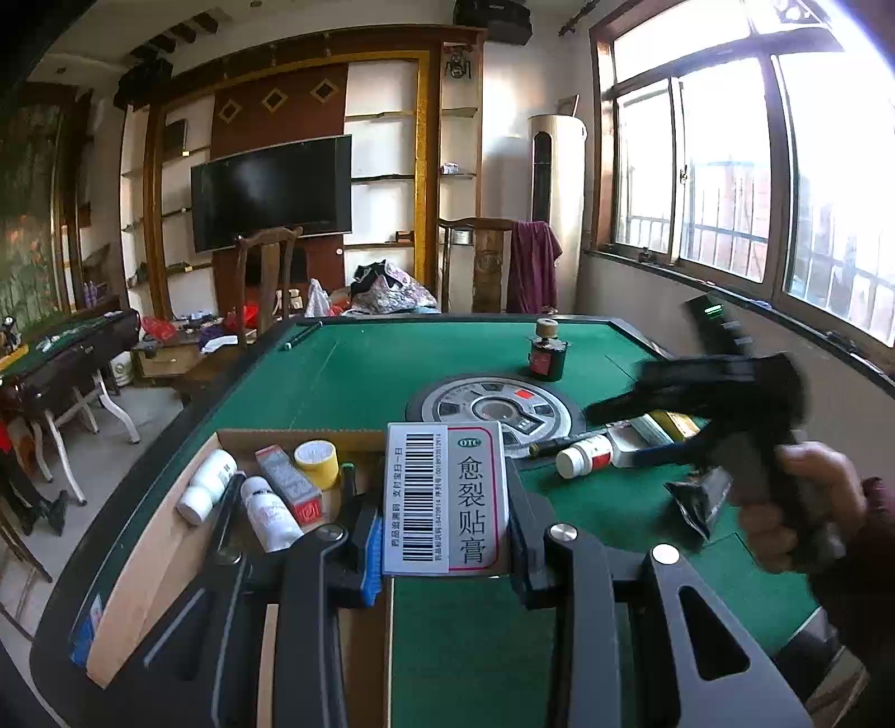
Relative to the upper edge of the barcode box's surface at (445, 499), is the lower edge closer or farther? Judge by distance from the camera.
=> Closer.
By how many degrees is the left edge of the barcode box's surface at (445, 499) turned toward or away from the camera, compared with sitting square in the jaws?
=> Away by 1°.
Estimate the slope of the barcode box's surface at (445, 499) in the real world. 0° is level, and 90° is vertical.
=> 30°.
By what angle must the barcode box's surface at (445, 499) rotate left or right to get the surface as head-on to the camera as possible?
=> 0°.
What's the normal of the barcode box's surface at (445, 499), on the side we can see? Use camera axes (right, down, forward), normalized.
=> x=0.00, y=-0.60, z=-0.80
